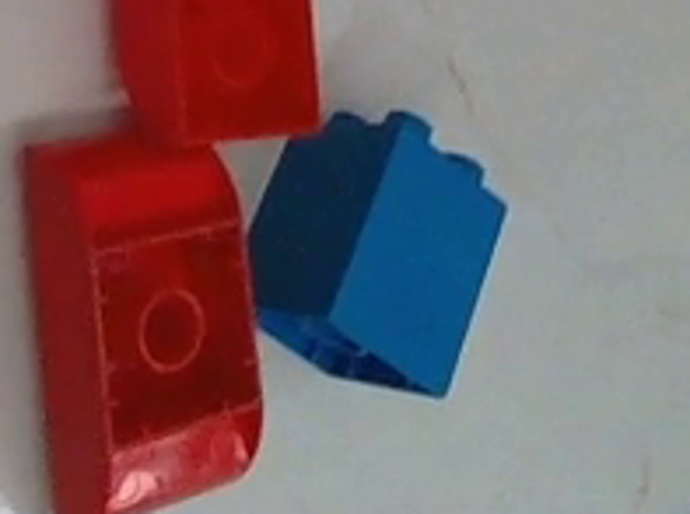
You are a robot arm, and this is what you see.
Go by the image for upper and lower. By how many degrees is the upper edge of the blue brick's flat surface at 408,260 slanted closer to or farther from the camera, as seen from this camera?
5° closer
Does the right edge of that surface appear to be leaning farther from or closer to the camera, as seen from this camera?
farther
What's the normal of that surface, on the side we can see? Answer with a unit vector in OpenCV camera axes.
[0.65, 0.06, -0.76]
